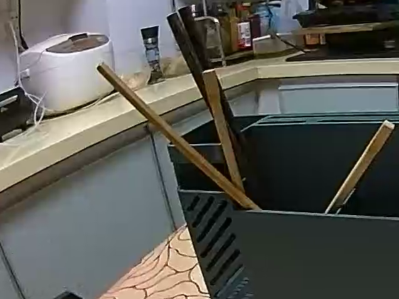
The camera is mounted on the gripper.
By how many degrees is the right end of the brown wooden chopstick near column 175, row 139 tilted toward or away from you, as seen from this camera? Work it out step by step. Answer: Ends: right column 255, row 212; left column 99, row 64
Axis, left to right (right, down, forward): [0.74, 0.67, 0.11]
Result: 3 degrees away
